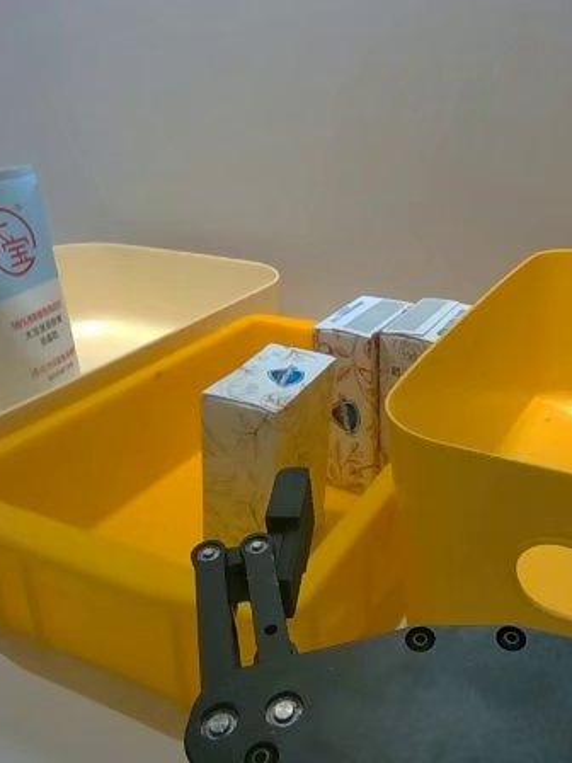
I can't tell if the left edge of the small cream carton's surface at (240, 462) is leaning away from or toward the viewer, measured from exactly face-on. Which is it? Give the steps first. Normal (right, down, forward): [-0.45, 0.40, -0.80]
Result: away
